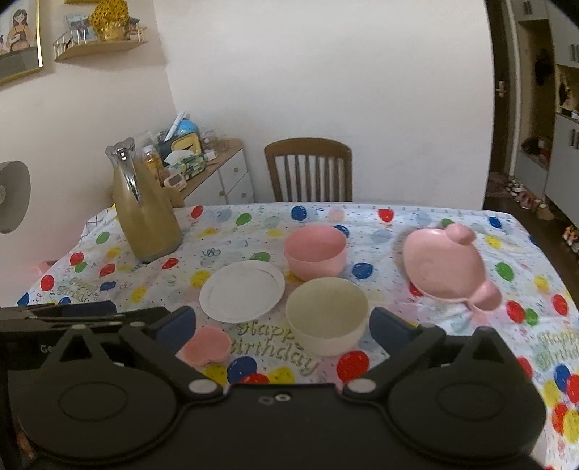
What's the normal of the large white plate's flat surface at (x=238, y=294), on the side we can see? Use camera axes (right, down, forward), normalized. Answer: [-0.13, -0.81, -0.57]
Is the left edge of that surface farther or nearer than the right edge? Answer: farther
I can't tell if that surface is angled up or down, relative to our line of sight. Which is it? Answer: up
